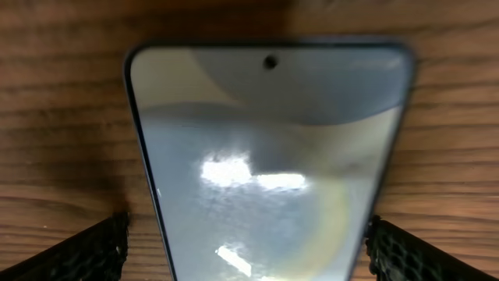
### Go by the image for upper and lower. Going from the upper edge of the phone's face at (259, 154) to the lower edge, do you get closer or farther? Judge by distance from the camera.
farther

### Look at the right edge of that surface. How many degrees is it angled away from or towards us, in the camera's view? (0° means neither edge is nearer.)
away from us by 3 degrees

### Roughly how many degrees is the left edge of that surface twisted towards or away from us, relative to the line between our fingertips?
towards us by 1 degree

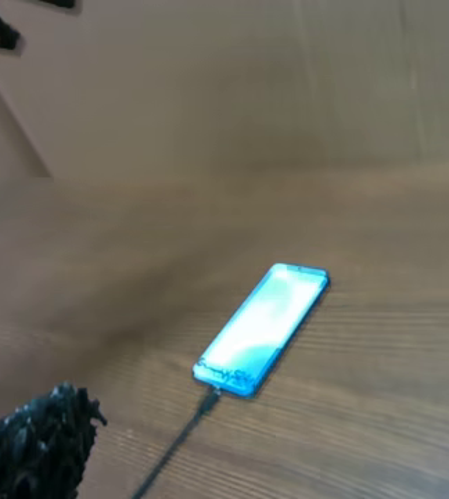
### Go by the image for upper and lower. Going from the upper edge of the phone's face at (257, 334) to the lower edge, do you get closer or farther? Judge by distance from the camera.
closer

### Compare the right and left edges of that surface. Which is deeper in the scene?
the left edge

